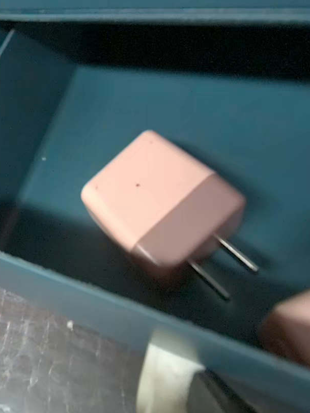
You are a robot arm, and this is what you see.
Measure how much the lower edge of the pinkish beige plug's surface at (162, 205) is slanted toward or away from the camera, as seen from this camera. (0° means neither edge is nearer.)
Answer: 23° toward
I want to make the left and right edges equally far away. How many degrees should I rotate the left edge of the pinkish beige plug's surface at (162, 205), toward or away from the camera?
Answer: 0°
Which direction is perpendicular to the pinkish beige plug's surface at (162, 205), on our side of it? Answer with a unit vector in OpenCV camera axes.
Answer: [-0.01, -0.38, -0.92]
